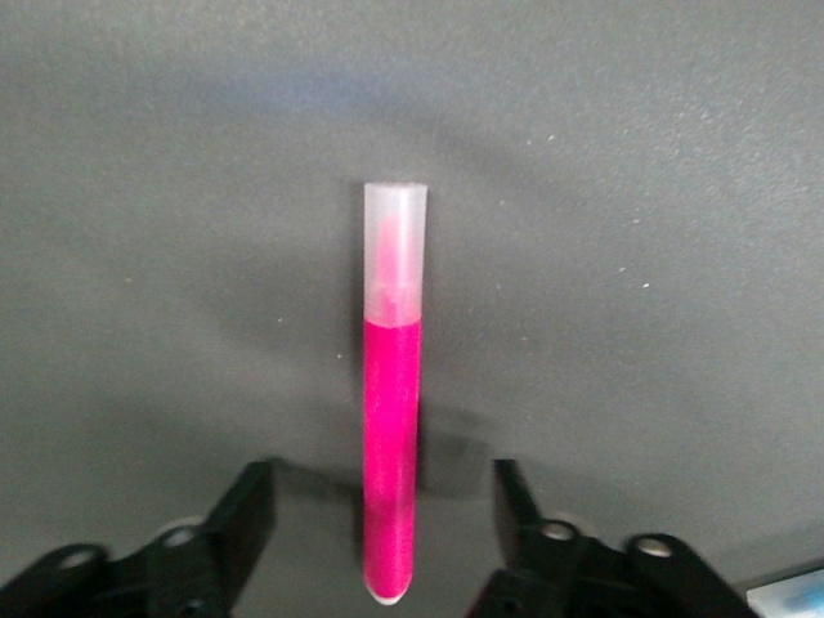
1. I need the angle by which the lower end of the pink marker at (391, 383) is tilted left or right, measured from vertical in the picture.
Left by 1°.
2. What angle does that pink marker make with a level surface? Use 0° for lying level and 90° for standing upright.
3°.
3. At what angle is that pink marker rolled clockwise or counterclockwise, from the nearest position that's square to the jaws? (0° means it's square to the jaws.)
Clockwise by 2°.
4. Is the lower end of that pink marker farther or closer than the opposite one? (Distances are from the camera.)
Farther.
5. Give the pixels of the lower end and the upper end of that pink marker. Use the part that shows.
(389, 604) and (394, 184)
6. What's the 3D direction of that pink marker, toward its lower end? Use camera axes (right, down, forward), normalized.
x=-0.02, y=0.96, z=0.27
